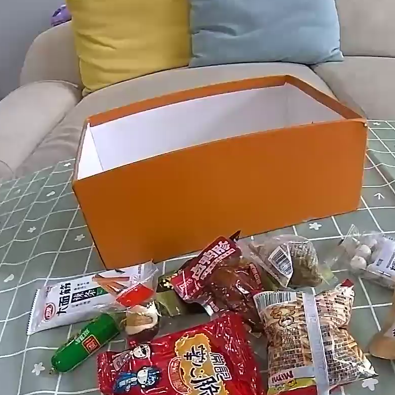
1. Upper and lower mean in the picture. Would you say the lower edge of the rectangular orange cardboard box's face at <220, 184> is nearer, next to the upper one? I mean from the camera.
No
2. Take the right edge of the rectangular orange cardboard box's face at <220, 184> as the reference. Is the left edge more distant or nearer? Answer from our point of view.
Nearer
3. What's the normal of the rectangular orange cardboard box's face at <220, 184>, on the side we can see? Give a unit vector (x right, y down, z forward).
[0.19, 0.48, -0.85]
